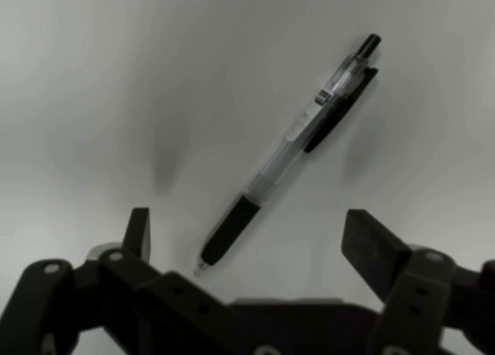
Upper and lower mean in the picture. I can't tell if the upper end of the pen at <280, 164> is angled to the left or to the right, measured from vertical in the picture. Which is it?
to the right

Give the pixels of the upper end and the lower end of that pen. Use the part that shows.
<382, 38> and <193, 272>

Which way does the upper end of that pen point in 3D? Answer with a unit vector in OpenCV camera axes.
x=0.61, y=-0.78, z=-0.12

